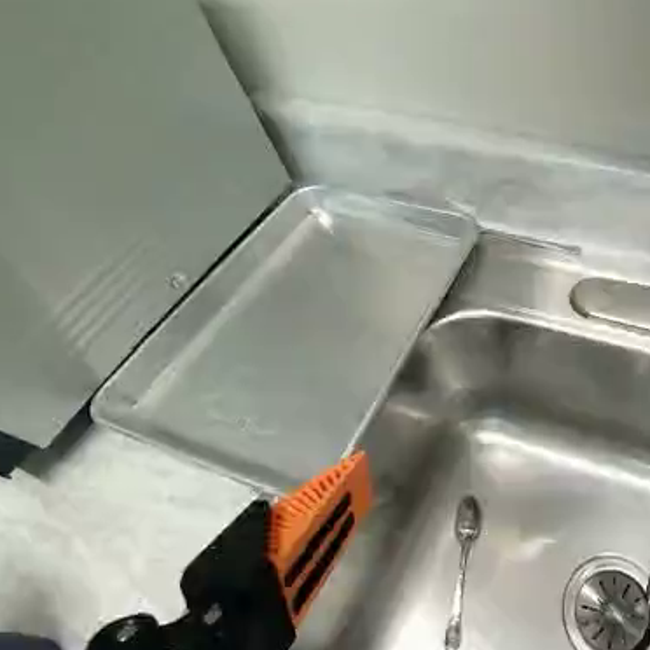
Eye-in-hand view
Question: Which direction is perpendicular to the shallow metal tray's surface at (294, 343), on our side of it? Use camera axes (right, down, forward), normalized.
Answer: (-0.39, -0.61, -0.69)

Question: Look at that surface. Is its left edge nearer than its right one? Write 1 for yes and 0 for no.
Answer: 0

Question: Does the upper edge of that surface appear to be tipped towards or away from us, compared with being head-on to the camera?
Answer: away

